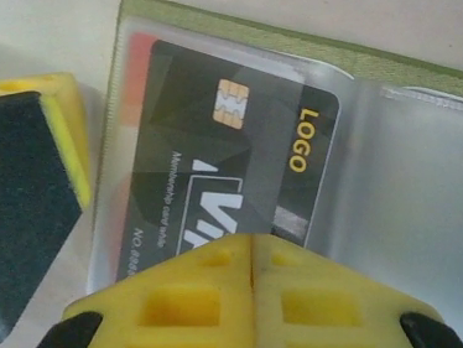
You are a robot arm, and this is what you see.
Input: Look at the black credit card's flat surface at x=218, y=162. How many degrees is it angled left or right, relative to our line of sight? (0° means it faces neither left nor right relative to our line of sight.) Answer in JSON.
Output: {"direction": "left", "degrees": 32}
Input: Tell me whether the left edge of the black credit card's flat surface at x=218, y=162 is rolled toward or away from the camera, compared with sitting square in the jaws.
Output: Away.
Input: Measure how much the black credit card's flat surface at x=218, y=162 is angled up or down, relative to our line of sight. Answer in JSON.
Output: {"direction": "down", "degrees": 16}
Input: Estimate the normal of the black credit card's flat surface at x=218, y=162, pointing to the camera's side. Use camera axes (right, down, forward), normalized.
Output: [-0.50, 0.25, -0.83]
